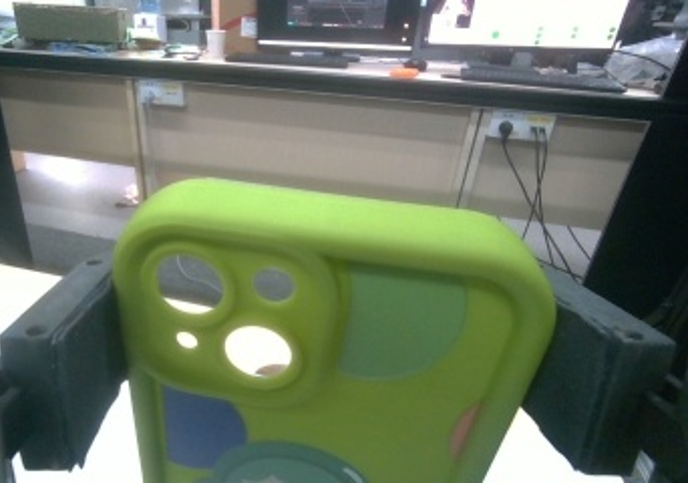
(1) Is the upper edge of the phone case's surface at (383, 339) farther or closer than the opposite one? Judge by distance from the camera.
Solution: Closer.
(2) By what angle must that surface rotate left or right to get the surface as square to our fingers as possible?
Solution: Turn it 8° right.
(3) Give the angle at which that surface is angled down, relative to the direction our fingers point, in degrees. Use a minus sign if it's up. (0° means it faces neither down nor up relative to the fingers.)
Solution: 4
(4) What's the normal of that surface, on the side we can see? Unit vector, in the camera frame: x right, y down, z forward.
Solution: x=0.03, y=0.37, z=-0.93
